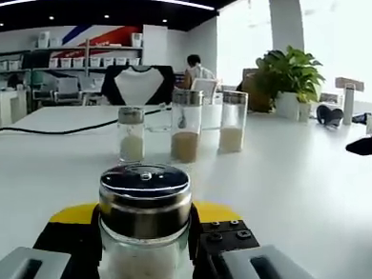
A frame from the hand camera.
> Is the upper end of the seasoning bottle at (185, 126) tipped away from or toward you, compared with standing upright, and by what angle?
1° away
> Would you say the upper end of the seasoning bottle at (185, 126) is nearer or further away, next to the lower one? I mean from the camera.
nearer
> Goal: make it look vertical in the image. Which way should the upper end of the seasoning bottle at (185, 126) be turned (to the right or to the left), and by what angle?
turn it 4° left
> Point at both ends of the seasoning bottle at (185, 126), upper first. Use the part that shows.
(188, 90) and (182, 162)
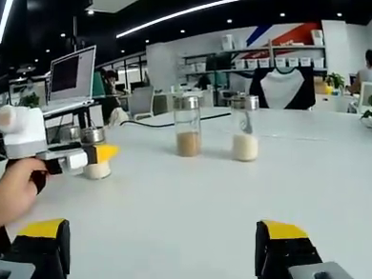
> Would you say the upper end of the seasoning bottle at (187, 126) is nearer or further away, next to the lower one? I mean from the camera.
nearer
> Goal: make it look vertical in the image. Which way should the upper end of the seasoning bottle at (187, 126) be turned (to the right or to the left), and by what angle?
turn it 3° right
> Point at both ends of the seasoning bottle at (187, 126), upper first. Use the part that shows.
(186, 95) and (188, 156)
